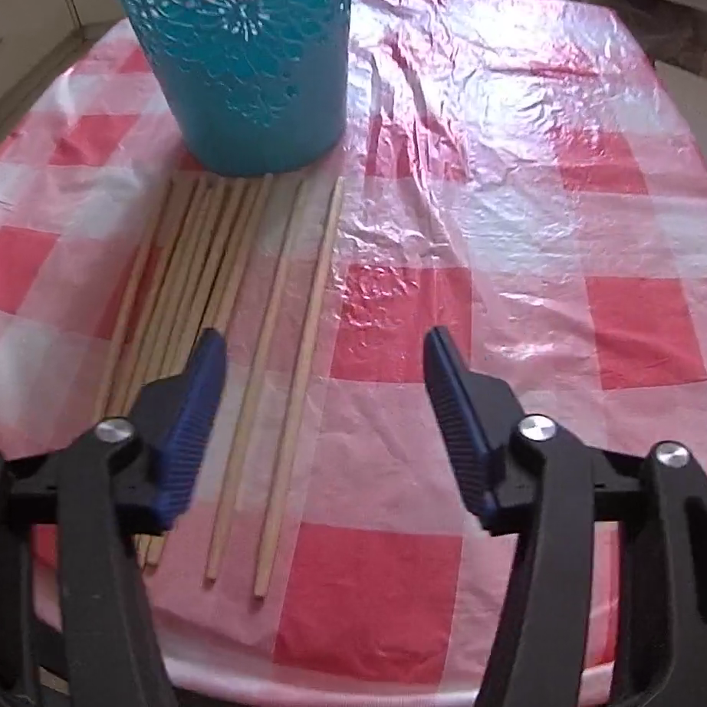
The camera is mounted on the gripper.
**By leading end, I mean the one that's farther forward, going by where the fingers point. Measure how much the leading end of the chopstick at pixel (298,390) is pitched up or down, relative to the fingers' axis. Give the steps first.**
Ends: upper (340,178); lower (257,598)
Axis, lower to upper (right, down, forward): (0.12, -0.89, 0.45)
Fingers: (-0.06, -0.51, 0.86)
Result: 33° up

